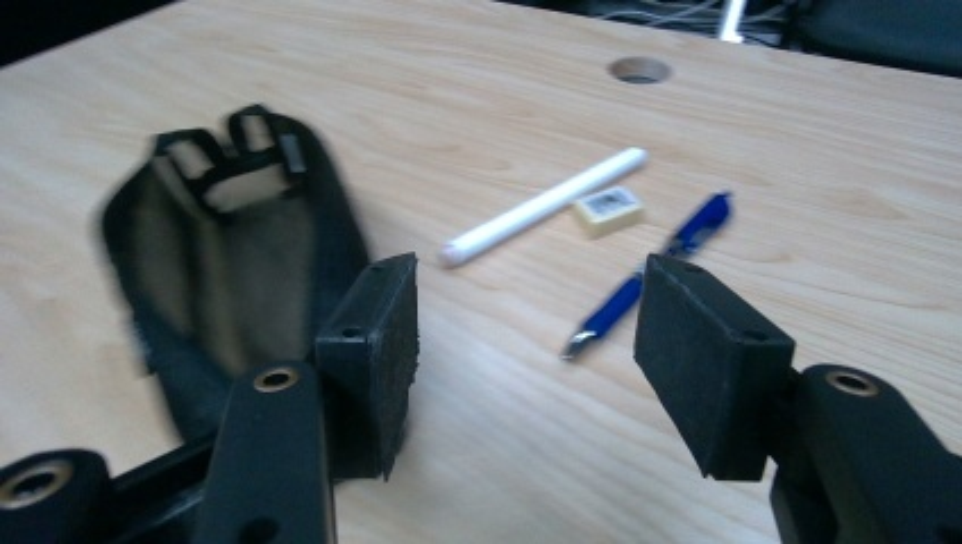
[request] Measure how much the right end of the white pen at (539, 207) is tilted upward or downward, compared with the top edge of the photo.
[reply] 28 deg upward
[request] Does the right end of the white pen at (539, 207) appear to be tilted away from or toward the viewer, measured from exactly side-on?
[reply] away from the viewer
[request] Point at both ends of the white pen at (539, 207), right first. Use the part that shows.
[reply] (644, 151) and (440, 260)
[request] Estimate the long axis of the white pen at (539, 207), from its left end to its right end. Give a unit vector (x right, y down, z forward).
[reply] (0.81, -0.46, 0.37)
